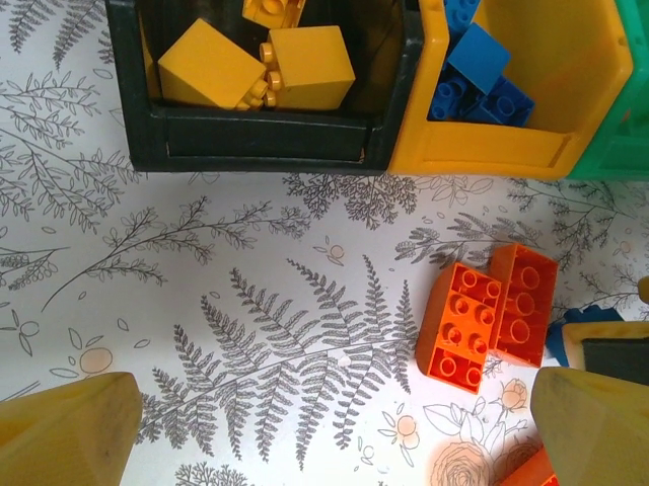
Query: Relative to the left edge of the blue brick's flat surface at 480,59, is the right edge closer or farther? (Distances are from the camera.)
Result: Farther.
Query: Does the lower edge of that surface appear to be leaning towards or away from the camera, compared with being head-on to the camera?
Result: Towards.
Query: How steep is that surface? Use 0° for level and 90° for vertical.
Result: 2 deg.
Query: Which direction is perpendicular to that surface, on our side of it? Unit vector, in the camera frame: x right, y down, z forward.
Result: x=0.25, y=-0.19, z=-0.95
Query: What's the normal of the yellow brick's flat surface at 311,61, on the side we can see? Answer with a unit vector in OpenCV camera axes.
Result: x=0.27, y=-0.19, z=-0.94
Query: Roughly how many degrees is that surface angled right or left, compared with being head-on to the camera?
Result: Right by 17 deg.
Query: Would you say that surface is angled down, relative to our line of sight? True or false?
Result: False.
